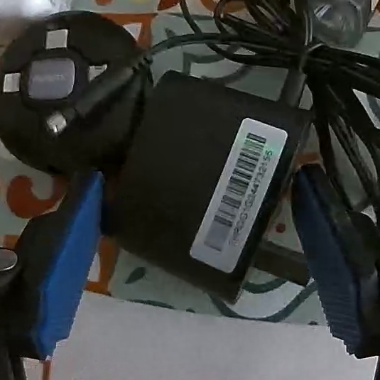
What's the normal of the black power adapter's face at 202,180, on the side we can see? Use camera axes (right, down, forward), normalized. x=-0.32, y=-0.05, z=-0.95
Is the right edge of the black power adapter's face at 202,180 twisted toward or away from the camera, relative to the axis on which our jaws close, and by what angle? 17° toward the camera
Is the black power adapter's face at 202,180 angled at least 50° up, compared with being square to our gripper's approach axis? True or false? False
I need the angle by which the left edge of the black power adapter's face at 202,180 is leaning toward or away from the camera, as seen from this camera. 17° away from the camera
